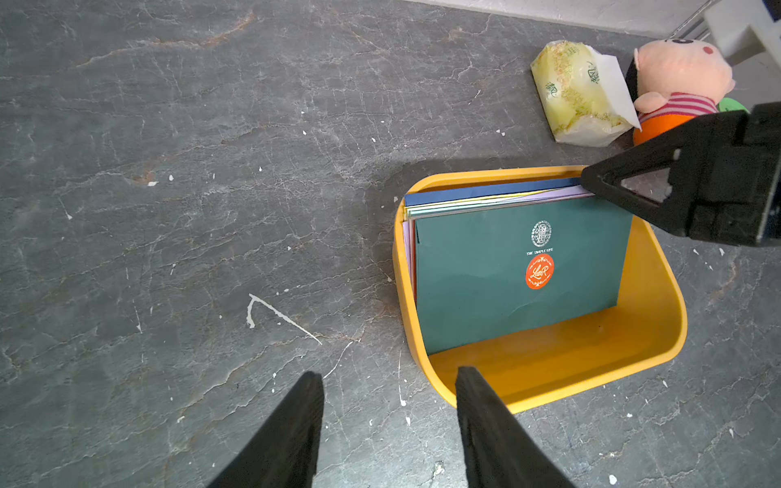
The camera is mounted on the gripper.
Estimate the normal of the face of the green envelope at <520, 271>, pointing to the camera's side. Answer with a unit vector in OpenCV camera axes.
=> x=0.29, y=0.25, z=-0.92
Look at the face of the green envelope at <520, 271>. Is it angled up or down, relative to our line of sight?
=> down
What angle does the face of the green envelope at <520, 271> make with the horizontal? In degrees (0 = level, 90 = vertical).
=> 33°
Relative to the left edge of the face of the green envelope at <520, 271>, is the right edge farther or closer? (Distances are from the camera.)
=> farther
